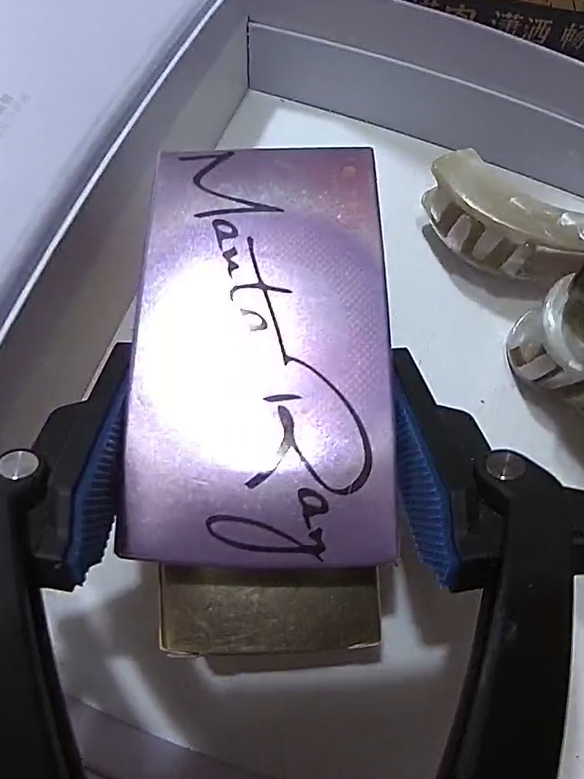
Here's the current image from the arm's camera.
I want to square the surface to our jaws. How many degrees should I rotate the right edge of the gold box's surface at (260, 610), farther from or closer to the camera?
turn it 3 degrees farther from the camera
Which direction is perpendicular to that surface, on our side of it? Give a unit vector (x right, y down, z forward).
(0.02, -0.20, -0.98)
